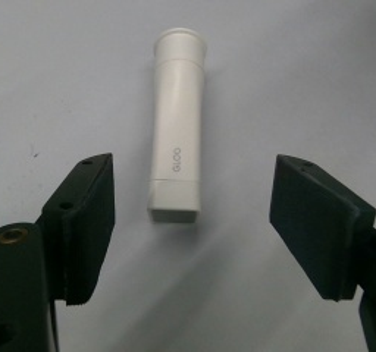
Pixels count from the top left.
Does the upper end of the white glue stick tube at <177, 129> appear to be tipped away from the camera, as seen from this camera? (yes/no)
Yes
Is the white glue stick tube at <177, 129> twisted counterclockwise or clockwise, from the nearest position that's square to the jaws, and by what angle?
Clockwise by 4 degrees
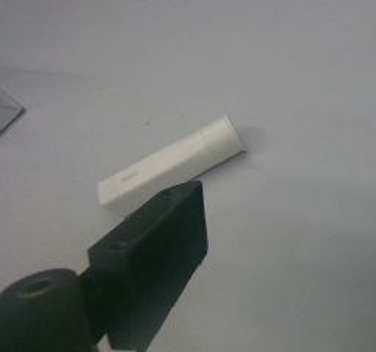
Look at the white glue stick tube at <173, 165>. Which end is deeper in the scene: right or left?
The left end
